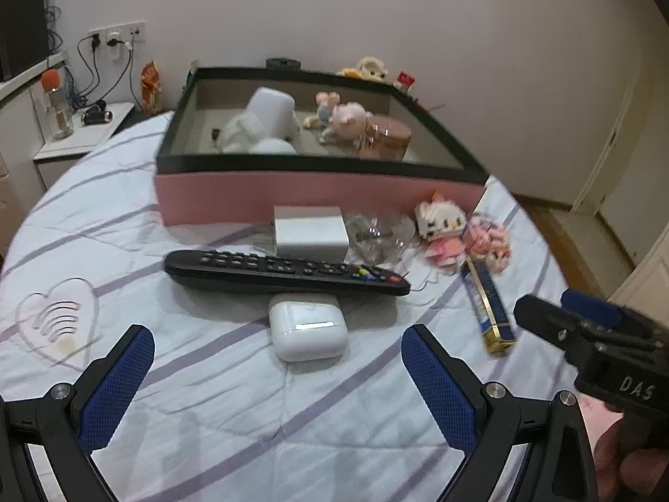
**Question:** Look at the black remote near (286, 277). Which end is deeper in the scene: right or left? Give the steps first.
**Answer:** Ends: right (411, 281); left (162, 269)
Axis, left to right (right, down, forward): [0.96, 0.06, 0.27]
Result: Right

